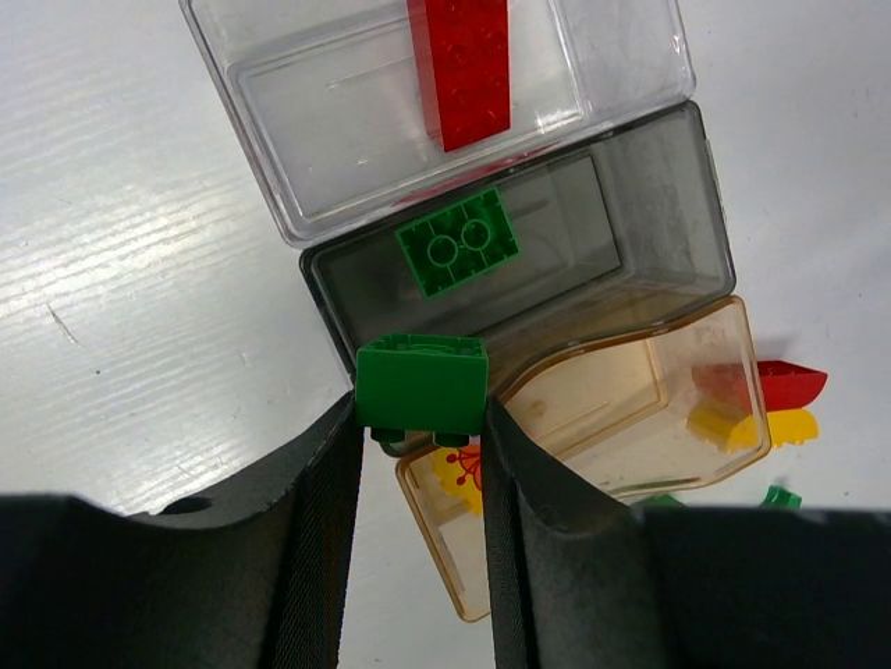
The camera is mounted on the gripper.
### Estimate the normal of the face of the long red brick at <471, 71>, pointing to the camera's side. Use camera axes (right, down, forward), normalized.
(0.40, 0.65, -0.64)

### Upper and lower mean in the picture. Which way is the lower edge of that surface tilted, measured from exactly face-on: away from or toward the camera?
away

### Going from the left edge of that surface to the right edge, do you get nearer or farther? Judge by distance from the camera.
farther

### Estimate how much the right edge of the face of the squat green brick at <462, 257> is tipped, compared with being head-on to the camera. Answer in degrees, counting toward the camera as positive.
-20

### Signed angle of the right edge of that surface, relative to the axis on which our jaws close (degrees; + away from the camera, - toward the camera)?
19

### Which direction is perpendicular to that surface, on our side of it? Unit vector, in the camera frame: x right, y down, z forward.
(0.32, 0.20, -0.93)

